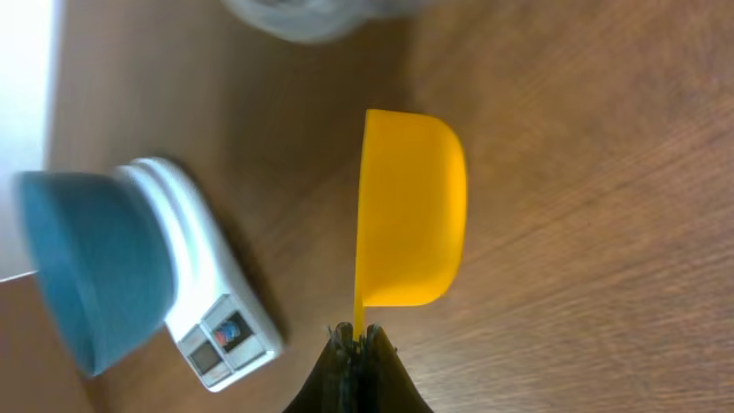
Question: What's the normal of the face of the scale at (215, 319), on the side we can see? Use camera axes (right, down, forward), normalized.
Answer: (-0.55, 0.29, -0.78)

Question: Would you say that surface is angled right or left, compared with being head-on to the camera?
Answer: Left.

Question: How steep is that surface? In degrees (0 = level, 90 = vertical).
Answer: 6°.

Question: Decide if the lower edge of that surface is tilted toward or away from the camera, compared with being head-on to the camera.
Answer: Away.

